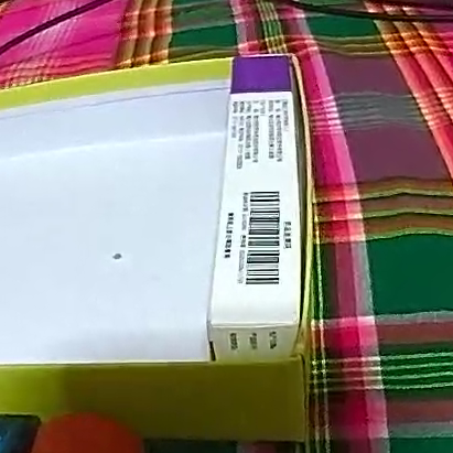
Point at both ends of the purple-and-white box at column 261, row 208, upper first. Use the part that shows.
column 265, row 55 and column 251, row 362
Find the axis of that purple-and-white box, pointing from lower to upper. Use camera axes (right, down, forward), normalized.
[0.07, -0.65, 0.76]
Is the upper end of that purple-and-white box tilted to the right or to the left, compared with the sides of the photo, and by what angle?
2 degrees to the right.
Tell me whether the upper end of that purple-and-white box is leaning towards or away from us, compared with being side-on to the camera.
Away from us.
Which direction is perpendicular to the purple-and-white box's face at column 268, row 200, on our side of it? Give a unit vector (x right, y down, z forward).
[-0.15, -0.76, -0.64]
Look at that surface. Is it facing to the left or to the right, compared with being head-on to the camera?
To the left.
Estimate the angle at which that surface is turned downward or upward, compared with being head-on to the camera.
52 degrees upward.
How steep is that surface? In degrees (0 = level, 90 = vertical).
1 degree.
